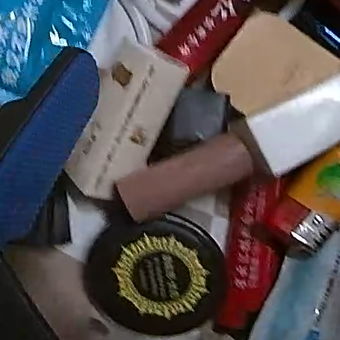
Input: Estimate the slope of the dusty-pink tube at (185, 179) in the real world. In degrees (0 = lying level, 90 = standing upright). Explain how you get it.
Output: Ends: left (120, 206); right (249, 148)
Axis, right to left (right, down, forward): (-0.90, 0.44, 0.03)
Up: (0.07, 0.00, -1.00)
Result: 5 degrees.
